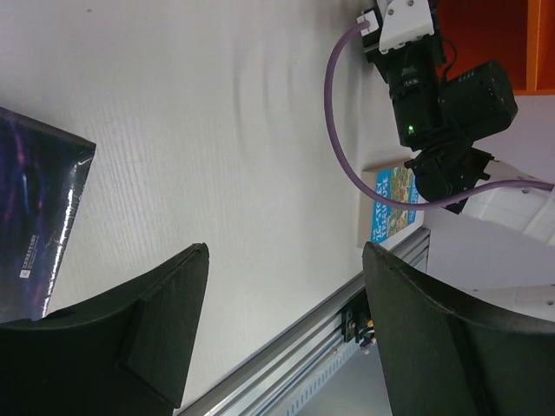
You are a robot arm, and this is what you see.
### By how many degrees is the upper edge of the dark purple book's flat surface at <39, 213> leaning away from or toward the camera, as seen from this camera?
5 deg toward the camera

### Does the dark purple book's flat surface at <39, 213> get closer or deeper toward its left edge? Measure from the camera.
Closer

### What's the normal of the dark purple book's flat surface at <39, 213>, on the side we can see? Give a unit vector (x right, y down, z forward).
x=0.74, y=0.07, z=-0.67

